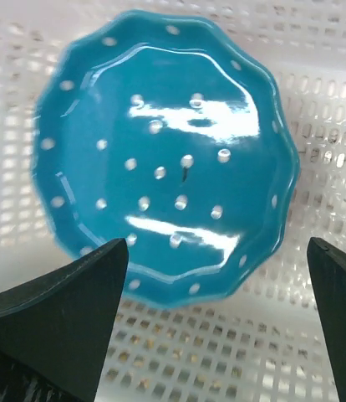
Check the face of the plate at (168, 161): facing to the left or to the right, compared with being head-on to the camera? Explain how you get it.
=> Normal (right, down, forward): [-0.46, 0.19, -0.87]
Result: left
